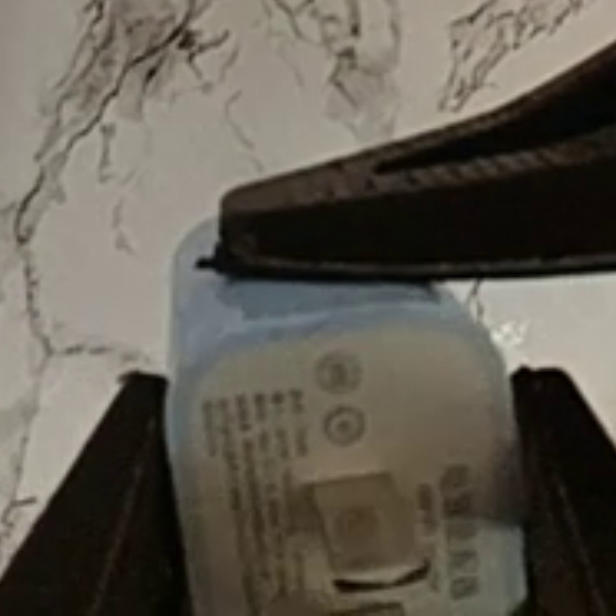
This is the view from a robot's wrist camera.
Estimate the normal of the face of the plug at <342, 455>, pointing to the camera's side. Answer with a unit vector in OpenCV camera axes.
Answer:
x=0.07, y=0.18, z=-0.98
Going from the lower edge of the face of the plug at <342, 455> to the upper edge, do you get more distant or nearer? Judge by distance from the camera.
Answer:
nearer
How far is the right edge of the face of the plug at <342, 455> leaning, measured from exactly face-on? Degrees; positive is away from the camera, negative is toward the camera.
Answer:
6
